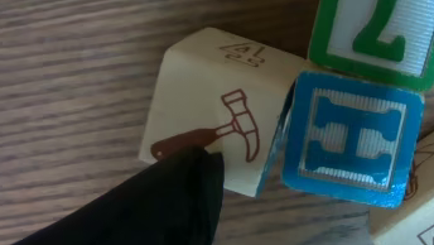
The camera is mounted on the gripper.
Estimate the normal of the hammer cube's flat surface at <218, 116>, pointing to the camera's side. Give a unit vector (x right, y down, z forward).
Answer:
x=-0.36, y=0.33, z=-0.87
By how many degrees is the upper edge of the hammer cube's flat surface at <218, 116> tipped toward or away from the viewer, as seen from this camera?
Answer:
Toward by 20°.
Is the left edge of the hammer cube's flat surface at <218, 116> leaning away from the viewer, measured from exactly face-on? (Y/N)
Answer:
Y
